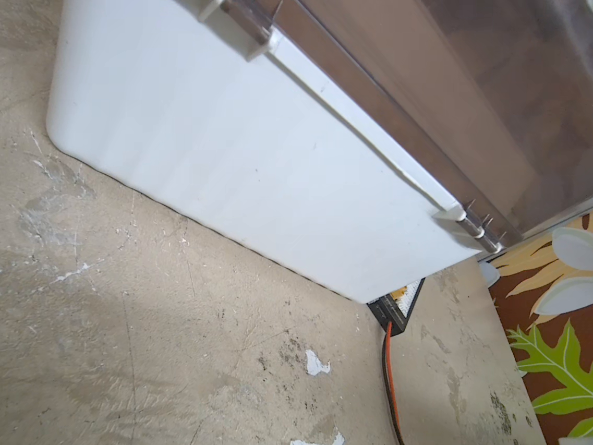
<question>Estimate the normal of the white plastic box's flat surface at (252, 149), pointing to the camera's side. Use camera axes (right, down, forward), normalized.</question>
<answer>[0.01, 0.79, -0.62]</answer>
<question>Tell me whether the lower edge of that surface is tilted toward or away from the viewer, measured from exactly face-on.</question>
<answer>away</answer>
